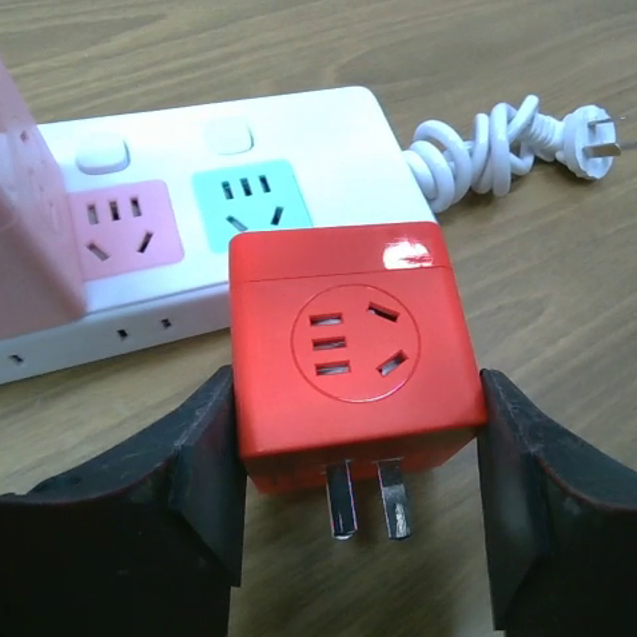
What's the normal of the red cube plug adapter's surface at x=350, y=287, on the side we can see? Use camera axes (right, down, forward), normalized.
[0.05, -0.43, -0.90]
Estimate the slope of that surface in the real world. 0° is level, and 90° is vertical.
2 degrees
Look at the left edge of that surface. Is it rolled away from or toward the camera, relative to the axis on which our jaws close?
Toward
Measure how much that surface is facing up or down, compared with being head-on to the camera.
Up by 29 degrees
